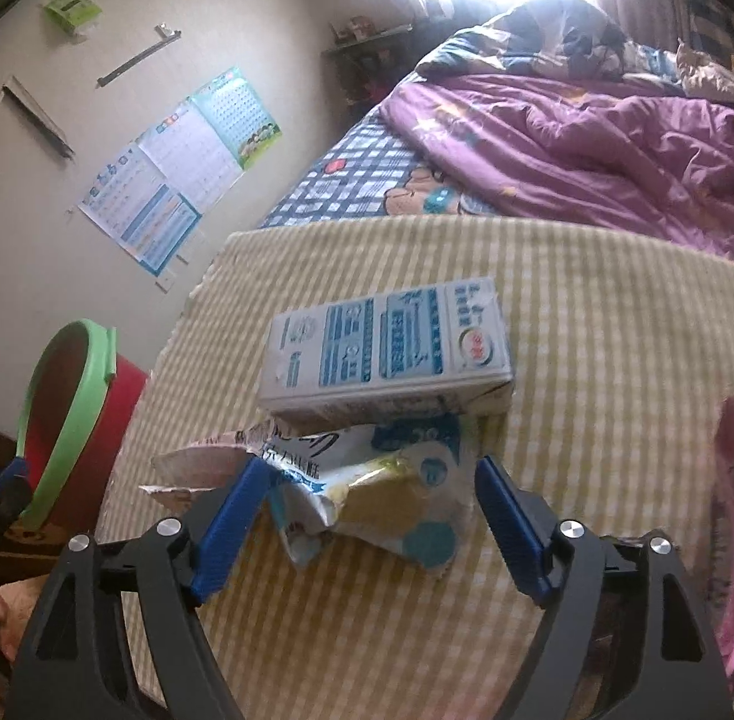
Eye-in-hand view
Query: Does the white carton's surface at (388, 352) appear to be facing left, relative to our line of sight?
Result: Yes.
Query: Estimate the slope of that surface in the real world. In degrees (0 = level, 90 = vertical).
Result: 2 deg.
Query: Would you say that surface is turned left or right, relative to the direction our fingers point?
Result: Left.
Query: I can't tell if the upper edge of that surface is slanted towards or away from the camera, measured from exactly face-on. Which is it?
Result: Away.
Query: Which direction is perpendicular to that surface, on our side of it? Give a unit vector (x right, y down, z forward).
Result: [-0.32, -0.45, -0.84]
